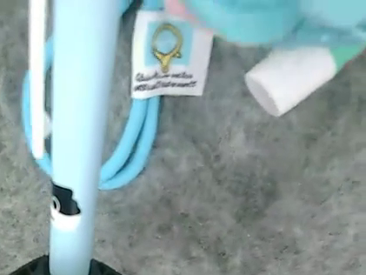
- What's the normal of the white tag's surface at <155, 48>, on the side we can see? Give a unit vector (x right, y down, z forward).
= [0.35, 0.18, -0.92]
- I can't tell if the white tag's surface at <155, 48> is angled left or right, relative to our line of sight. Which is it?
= Right.
